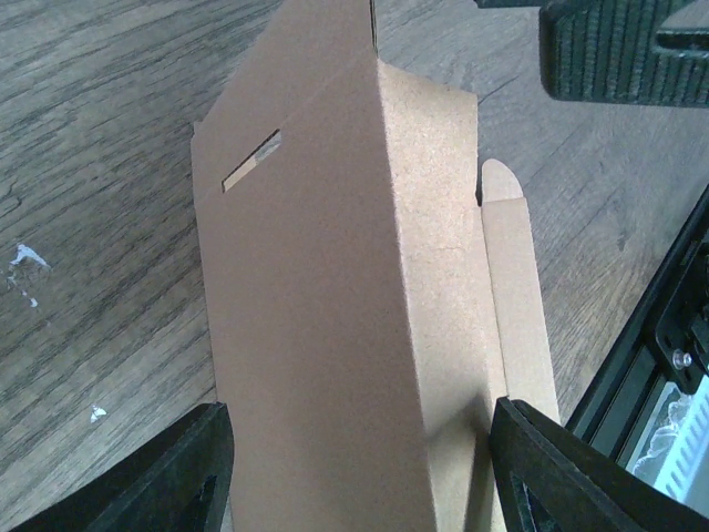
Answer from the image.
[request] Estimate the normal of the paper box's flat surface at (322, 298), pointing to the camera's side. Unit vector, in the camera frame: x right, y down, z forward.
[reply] x=-0.81, y=0.07, z=-0.58
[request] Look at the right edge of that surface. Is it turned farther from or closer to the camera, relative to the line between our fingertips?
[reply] closer to the camera
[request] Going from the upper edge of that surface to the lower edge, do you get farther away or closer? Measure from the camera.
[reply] farther away
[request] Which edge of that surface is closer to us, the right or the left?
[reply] the right edge
